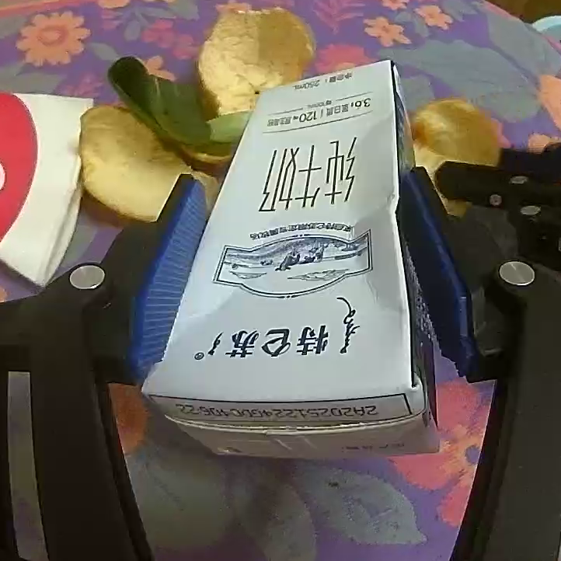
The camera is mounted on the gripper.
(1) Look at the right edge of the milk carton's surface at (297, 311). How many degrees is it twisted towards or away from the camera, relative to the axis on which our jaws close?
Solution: 15° towards
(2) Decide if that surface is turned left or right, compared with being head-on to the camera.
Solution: left
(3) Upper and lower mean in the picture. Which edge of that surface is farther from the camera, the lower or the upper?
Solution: upper
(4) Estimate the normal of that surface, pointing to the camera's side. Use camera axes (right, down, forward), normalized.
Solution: x=-0.27, y=-0.68, z=-0.68
